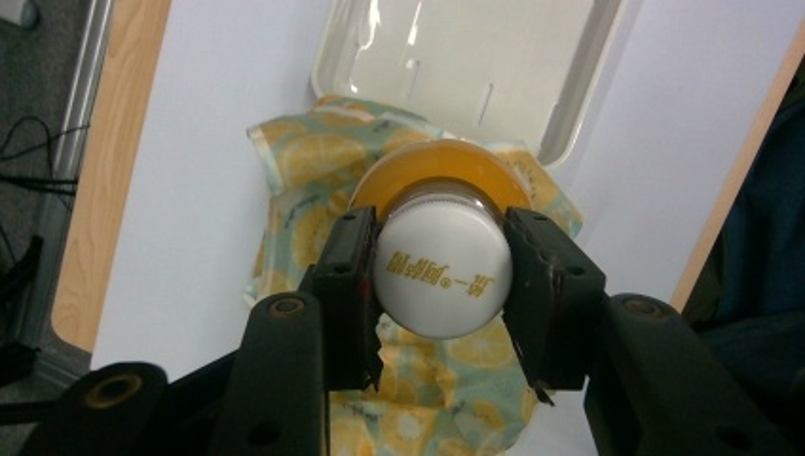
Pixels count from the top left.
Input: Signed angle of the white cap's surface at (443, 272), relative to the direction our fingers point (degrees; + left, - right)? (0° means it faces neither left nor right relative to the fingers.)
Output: 3
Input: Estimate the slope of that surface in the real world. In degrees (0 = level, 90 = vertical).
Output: 9°
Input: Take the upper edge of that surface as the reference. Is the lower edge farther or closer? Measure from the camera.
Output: Farther
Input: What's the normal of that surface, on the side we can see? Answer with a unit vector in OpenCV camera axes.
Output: [-0.05, 0.22, -0.97]
